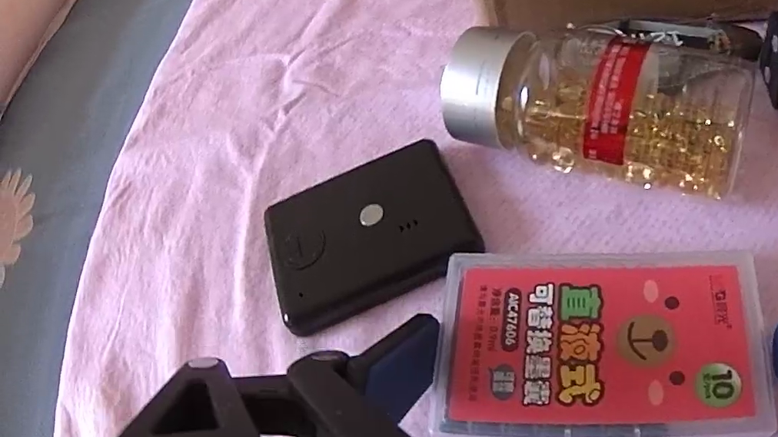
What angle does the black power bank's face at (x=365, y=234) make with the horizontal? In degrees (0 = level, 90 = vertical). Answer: 0 degrees
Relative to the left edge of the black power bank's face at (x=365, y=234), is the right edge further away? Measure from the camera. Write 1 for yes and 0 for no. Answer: 0
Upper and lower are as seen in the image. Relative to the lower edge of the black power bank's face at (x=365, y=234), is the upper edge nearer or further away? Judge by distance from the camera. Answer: Further away
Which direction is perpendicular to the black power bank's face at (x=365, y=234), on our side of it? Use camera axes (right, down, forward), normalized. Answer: [-0.30, -0.56, -0.77]
